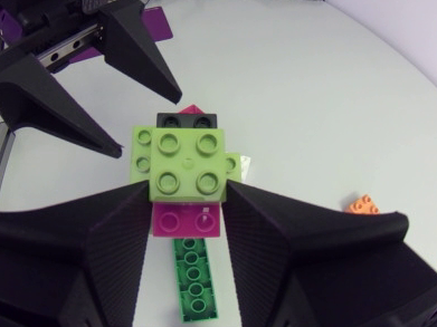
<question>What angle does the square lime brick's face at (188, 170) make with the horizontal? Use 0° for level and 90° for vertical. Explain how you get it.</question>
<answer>Normal (right, down, forward): [0.08, -0.26, -0.96]
Up: [-0.02, -0.57, -0.82]
Result: 21°.</answer>
